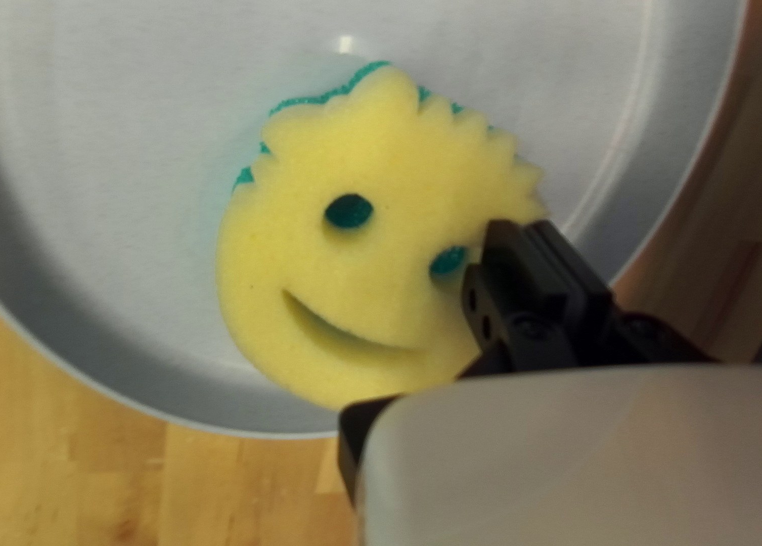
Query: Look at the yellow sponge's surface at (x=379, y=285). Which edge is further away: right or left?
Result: Right
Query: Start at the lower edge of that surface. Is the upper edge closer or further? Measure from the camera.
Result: Closer
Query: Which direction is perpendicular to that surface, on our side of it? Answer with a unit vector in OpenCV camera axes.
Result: x=0.16, y=0.35, z=-0.92
